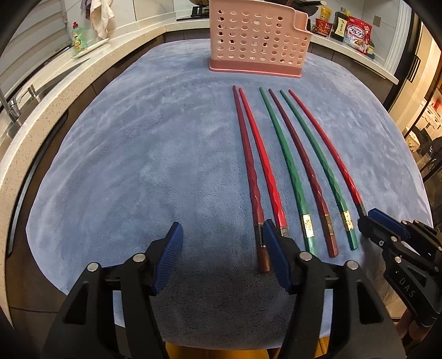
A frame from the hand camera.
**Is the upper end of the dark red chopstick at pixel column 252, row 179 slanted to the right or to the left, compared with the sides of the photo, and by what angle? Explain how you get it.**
Ends: upper column 234, row 85; lower column 263, row 274
Result: Left by 9 degrees

